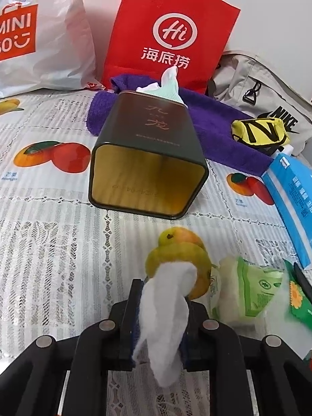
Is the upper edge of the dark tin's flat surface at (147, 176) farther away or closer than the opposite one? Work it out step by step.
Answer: Normal (right, down, forward): (0.02, 0.75, -0.66)
Result: closer
